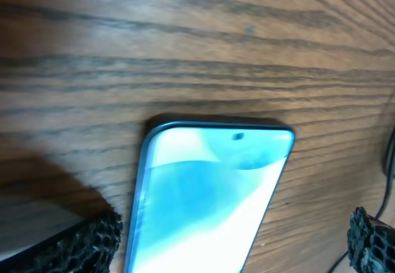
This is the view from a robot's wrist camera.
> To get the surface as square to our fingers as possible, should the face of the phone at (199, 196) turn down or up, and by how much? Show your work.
Normal (right, down, forward): [0.42, 0.44, -0.79]
Fingers: [0.14, -0.44, 0.89]
Result: turn it up by 5°
